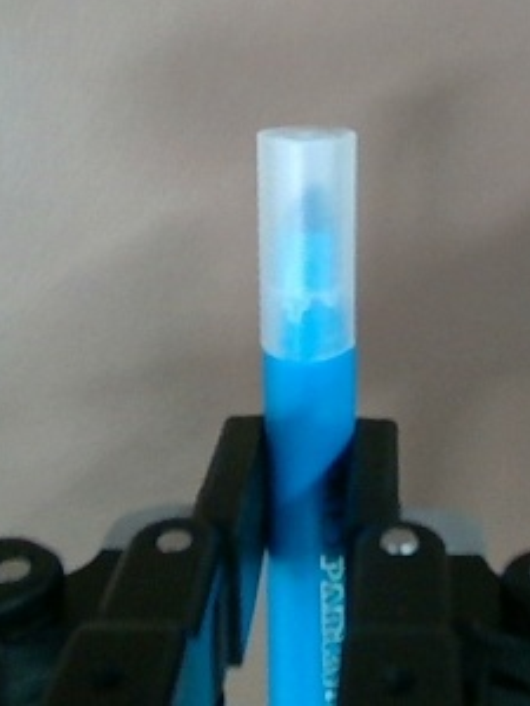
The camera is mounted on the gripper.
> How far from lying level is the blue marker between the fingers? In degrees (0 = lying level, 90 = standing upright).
4°
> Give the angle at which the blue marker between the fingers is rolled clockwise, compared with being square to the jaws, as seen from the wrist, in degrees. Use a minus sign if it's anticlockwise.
1
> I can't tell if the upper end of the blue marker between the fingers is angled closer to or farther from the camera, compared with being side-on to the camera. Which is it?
closer to the camera
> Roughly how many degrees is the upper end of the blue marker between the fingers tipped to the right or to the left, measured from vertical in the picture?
0°
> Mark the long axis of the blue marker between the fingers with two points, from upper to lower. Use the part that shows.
311,130 and 306,705
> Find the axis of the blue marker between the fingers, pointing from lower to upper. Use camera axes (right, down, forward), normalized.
x=0.00, y=-0.97, z=-0.24
